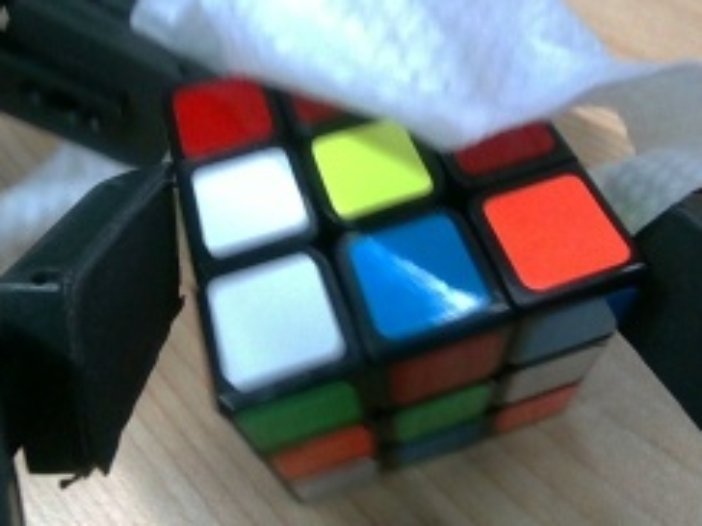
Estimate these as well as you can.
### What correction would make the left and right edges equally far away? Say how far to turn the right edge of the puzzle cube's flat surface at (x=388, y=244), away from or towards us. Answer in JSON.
{"turn": "towards", "degrees": 4}

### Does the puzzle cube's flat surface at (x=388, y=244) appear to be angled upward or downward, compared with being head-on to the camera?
Up.

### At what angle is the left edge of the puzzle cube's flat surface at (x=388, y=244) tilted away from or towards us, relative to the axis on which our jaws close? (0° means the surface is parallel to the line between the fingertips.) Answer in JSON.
{"direction": "away", "degrees": 2}

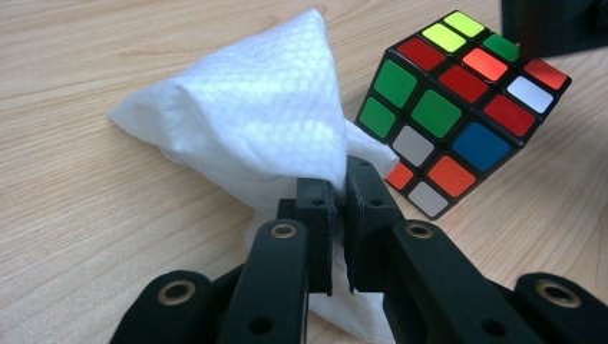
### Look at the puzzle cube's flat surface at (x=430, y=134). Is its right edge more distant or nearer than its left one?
Nearer.

